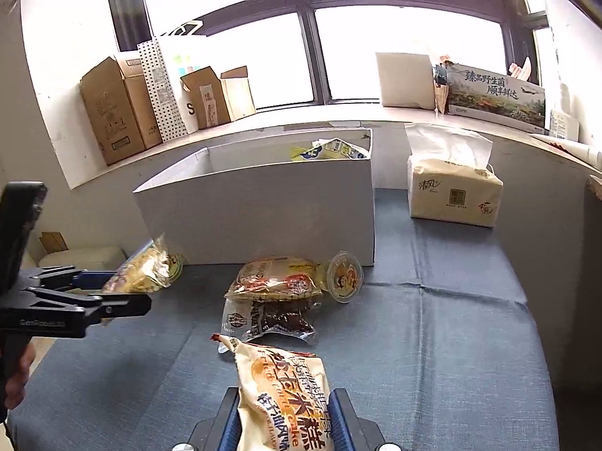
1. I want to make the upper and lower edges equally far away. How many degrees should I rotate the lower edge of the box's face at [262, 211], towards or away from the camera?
turn it towards the camera by 27°
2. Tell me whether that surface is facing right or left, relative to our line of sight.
left
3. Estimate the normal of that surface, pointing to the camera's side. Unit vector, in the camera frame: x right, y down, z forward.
x=-0.21, y=0.46, z=-0.86
